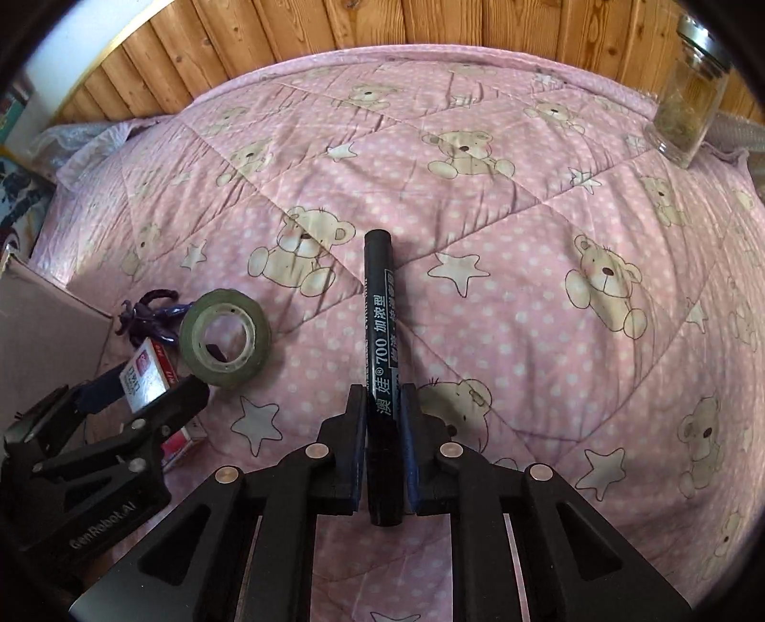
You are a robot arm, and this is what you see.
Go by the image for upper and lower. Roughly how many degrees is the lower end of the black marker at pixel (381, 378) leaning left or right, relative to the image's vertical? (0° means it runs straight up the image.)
Right by 2 degrees.
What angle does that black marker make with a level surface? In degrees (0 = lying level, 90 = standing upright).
2 degrees.
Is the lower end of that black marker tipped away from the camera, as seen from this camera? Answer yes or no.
No.
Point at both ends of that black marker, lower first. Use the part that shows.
(386, 526) and (377, 229)
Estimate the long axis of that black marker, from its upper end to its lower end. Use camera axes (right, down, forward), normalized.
x=0.03, y=0.90, z=-0.43
